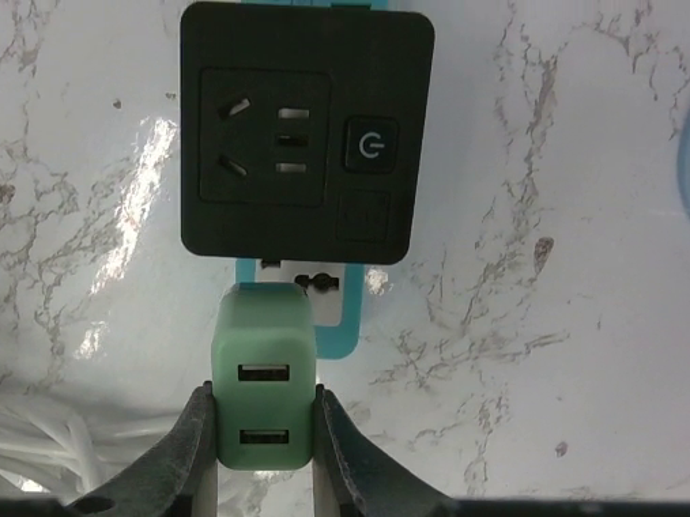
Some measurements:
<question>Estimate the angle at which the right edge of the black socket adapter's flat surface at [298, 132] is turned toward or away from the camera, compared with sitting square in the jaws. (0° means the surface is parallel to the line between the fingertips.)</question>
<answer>toward by 4 deg</answer>
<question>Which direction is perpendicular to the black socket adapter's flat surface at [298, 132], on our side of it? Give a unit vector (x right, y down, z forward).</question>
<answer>x=0.05, y=0.18, z=-0.98</answer>
